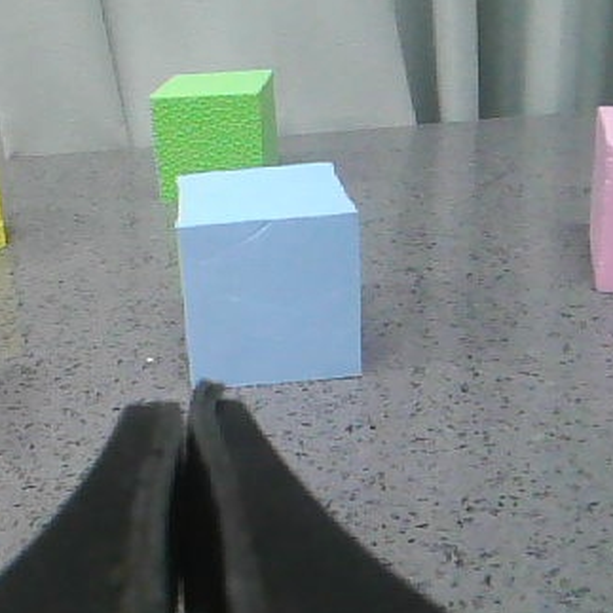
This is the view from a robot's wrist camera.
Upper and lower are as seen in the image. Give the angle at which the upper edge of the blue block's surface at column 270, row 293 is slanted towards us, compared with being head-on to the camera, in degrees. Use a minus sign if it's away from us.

24

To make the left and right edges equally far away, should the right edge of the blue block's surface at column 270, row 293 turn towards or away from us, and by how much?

Turn it towards us by 5 degrees.

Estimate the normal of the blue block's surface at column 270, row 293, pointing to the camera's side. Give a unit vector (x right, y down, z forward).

[0.11, 0.42, -0.90]

